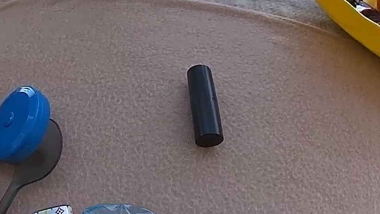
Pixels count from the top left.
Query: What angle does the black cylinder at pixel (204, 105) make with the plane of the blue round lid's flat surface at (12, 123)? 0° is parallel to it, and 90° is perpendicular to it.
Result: 3 degrees
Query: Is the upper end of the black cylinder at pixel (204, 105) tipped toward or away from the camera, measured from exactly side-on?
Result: Away from the camera
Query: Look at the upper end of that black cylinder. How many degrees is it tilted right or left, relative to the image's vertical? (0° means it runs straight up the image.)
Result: 8 degrees left
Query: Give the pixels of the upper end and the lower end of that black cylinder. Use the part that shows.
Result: (198, 64) and (209, 147)
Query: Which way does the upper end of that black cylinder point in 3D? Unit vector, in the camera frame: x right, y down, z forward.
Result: (-0.08, -0.84, 0.54)
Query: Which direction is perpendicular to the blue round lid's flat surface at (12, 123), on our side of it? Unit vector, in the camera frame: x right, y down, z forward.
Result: (-0.24, -0.47, -0.85)
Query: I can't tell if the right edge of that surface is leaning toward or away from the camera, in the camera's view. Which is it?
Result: Toward the camera
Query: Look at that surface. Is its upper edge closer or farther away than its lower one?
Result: Farther away
